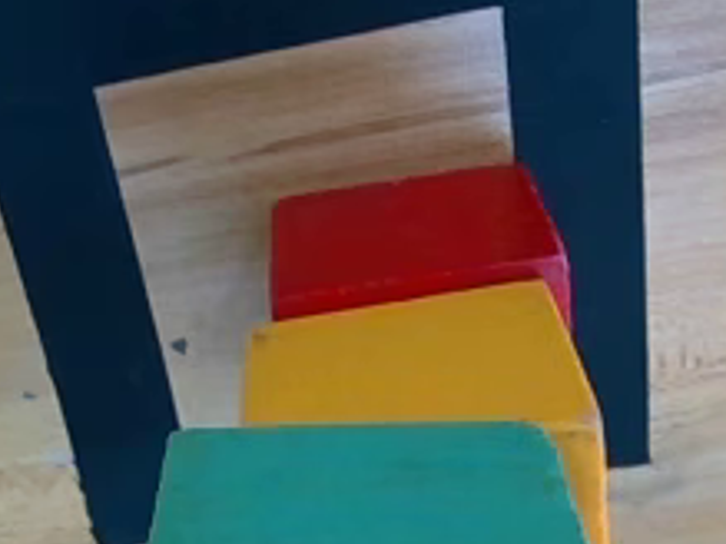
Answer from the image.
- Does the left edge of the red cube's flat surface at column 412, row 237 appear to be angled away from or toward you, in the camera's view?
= away
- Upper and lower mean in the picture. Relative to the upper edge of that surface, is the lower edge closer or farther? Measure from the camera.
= closer
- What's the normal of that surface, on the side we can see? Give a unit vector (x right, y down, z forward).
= (-0.15, -0.91, -0.40)
